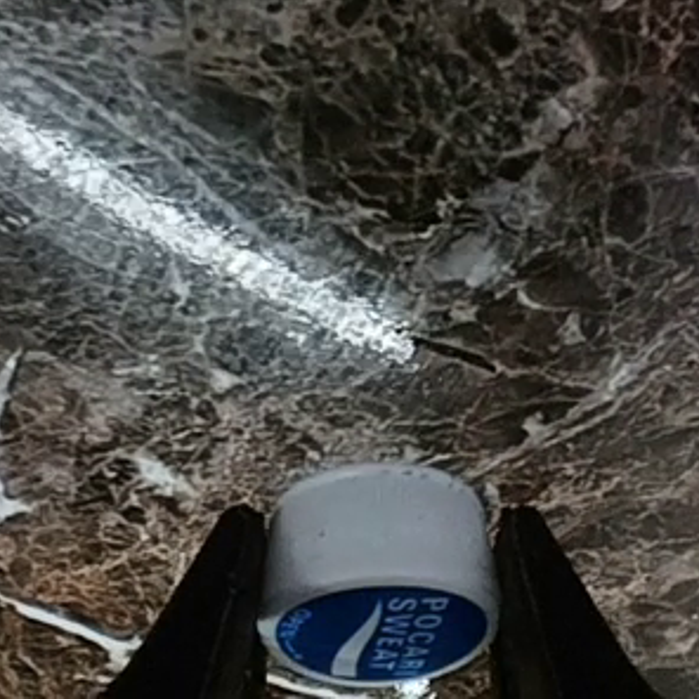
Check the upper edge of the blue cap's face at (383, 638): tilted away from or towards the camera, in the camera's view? Towards
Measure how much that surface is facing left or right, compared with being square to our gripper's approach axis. Right by 3°
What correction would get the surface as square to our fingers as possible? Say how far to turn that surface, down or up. Turn it down by 6°
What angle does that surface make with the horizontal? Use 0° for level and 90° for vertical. 2°
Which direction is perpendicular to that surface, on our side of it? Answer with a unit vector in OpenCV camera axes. [0.01, 0.57, -0.82]
